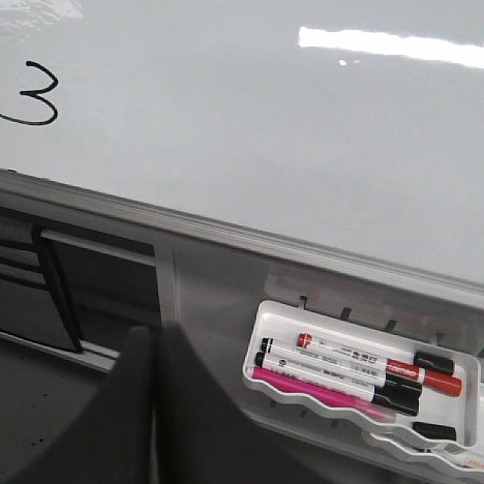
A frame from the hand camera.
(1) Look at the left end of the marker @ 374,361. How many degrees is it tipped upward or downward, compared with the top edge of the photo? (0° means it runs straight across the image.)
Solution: 17° upward
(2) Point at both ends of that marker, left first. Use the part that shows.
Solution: 297,338 and 461,387
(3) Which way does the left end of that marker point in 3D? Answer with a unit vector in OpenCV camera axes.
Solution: [-0.97, -0.25, 0.05]
